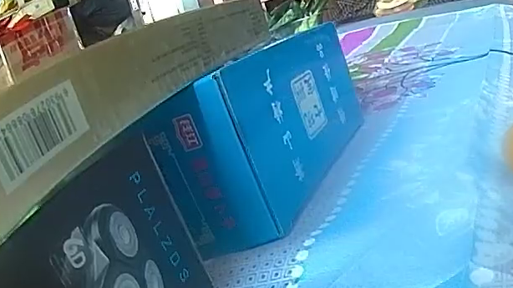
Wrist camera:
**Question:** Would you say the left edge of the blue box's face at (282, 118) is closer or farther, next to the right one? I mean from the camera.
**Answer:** Closer

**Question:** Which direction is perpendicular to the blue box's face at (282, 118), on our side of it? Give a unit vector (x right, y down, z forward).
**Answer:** (0.84, -0.29, -0.46)

